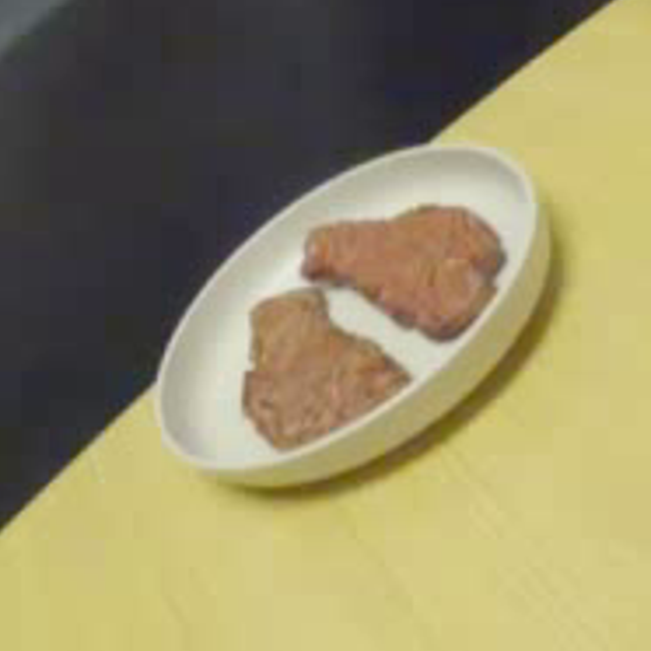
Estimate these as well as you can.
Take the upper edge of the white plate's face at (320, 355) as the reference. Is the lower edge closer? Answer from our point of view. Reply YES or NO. YES
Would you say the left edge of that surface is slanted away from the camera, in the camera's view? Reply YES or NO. YES
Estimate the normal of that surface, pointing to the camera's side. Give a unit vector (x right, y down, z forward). x=-0.60, y=-0.60, z=-0.53
